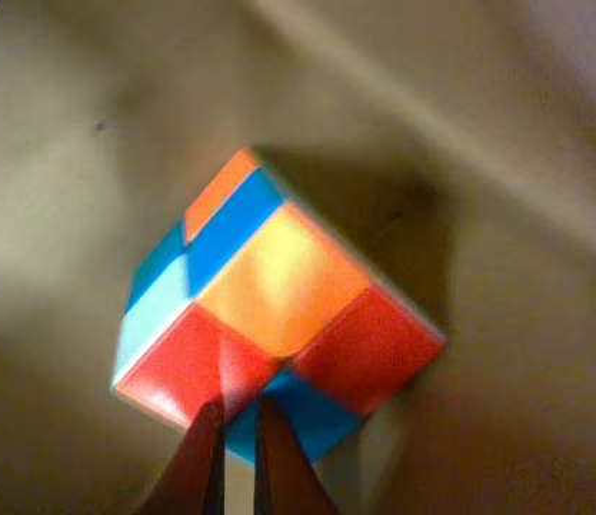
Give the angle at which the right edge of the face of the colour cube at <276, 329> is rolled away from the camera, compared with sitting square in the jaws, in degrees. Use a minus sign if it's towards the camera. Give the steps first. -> Normal (right, down, forward): x=0.22, y=0.32, z=-0.92
Line between the fingertips: x=0.99, y=0.01, z=0.14
Result: 5
